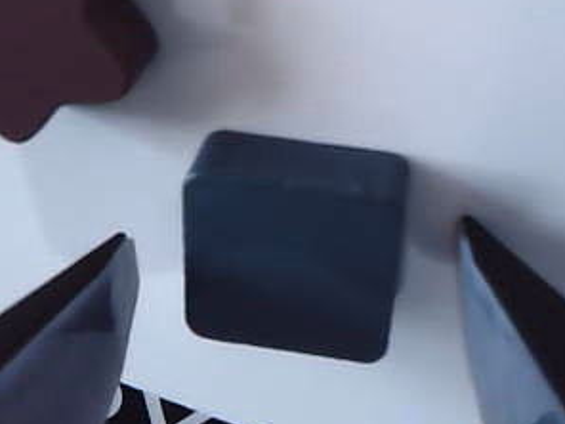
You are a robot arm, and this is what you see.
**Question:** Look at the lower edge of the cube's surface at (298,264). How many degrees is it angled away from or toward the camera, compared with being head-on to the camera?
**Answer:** away by 37°

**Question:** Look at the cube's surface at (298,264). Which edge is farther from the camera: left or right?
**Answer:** left

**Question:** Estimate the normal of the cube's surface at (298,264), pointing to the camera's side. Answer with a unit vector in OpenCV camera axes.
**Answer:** [-0.19, 0.55, -0.81]

